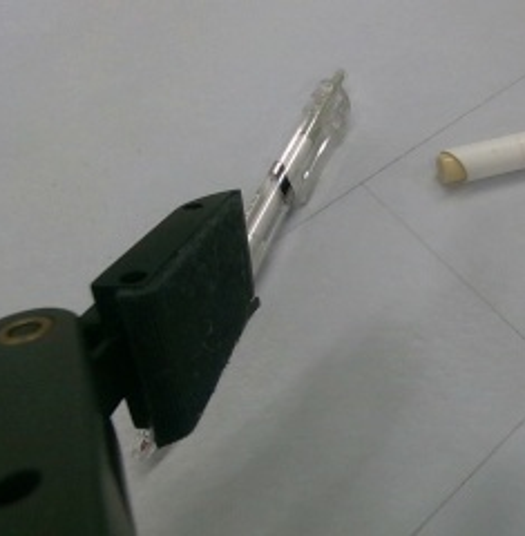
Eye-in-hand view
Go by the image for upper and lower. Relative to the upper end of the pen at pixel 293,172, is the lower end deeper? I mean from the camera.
Nope
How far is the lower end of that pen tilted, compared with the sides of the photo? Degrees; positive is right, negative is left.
-30
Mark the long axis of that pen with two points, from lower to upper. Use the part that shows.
239,266 and 349,75
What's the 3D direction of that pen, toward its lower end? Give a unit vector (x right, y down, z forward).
(-0.42, 0.80, -0.43)
